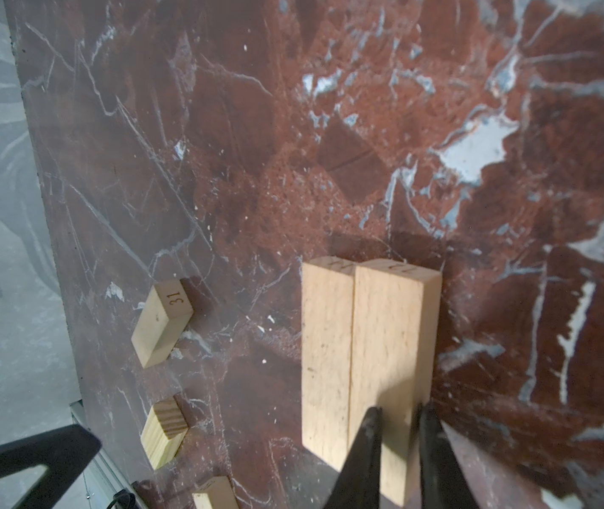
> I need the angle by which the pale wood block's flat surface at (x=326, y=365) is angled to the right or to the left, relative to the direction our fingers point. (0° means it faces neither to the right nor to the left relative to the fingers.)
33° left
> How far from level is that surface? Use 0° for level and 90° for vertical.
1°
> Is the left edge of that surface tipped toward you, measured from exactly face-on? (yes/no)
no
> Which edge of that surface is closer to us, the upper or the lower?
upper
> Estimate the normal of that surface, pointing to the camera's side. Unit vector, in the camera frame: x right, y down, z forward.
(-0.76, 0.14, -0.63)
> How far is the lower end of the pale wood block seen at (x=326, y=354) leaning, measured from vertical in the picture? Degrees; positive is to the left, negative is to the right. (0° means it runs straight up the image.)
1
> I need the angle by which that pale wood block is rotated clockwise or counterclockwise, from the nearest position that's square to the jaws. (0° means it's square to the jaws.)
4° CW
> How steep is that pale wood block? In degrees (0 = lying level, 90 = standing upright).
0°
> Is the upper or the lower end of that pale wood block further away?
lower
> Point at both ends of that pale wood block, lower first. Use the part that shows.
(x=323, y=473) and (x=328, y=256)
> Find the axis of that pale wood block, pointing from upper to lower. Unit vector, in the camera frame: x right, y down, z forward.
(0.00, 0.97, 0.23)
